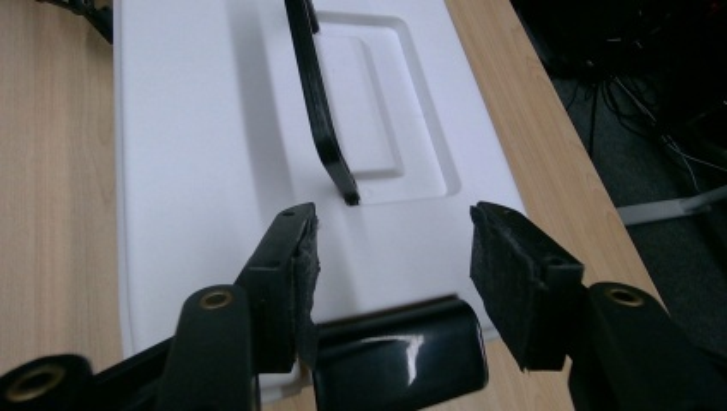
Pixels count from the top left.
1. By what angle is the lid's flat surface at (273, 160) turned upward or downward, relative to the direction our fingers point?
40° upward
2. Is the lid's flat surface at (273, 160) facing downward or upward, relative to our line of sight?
upward
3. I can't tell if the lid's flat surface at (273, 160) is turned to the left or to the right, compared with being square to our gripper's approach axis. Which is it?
to the right
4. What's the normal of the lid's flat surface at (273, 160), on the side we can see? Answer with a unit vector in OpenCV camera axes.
(0.29, -0.37, -0.88)
